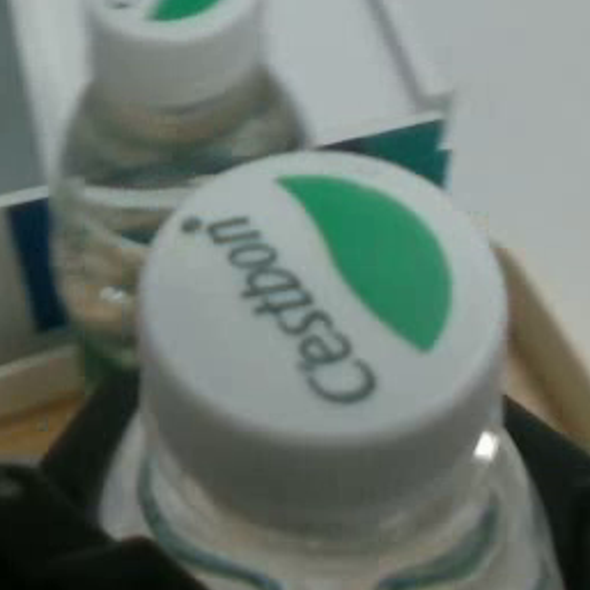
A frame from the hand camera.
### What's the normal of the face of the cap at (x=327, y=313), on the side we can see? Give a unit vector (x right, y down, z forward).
x=-0.01, y=-0.63, z=-0.78

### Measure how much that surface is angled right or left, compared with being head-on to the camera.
0 degrees.

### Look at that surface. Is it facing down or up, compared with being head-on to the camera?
Up.

